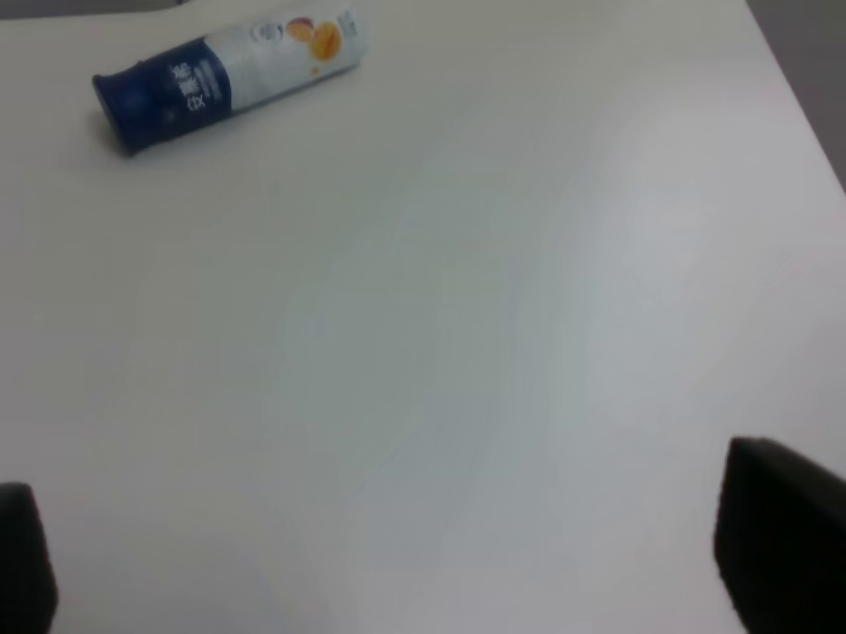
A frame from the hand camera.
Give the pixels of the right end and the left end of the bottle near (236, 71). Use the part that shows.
(359, 26) and (108, 118)
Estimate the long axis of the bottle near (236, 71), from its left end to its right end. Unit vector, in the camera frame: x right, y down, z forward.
[0.85, -0.43, 0.30]
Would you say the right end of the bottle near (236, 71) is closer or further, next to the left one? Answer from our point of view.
further
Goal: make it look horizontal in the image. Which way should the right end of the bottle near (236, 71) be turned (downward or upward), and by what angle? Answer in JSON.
{"turn": "down", "degrees": 20}
